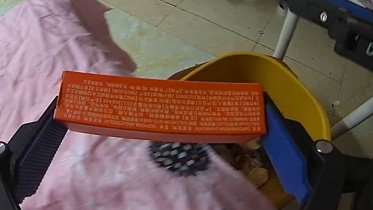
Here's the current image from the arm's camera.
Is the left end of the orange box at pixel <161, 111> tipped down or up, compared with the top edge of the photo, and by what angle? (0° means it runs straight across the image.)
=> up by 4 degrees
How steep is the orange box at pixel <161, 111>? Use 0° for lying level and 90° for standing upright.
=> 10 degrees
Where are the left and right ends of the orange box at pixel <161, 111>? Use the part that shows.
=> <55, 98> and <266, 114>
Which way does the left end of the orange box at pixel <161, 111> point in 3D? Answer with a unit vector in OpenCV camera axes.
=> x=-0.99, y=-0.06, z=-0.12
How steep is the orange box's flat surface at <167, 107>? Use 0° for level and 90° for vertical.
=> 13 degrees
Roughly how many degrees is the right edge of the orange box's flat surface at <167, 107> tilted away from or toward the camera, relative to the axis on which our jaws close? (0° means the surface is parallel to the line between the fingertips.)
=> away by 1 degree
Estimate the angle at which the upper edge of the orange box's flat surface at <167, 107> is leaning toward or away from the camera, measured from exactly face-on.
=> away by 14 degrees
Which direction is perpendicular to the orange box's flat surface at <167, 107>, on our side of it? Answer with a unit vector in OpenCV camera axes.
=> x=0.13, y=-0.25, z=-0.96
